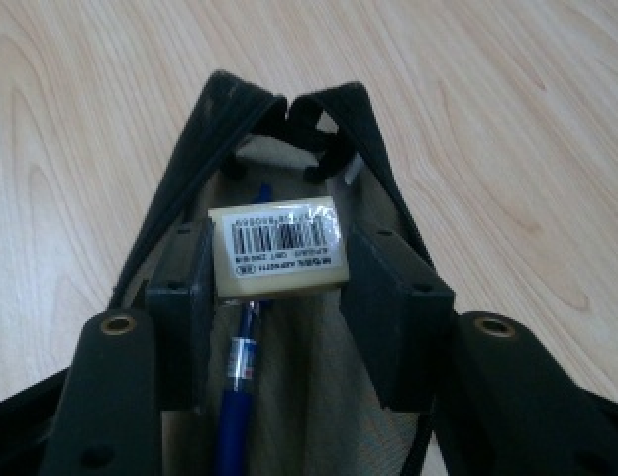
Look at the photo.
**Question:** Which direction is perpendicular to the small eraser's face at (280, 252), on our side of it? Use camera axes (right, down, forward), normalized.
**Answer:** x=0.21, y=-0.26, z=-0.94

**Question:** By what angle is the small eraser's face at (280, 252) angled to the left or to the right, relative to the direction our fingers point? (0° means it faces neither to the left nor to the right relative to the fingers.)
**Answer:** To the right by 3°.

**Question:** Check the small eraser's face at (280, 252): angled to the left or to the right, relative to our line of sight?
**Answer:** To the right.

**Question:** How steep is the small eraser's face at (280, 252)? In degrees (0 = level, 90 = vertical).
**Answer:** 6°.

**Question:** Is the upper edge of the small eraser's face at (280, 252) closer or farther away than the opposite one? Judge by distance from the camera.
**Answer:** Farther away.

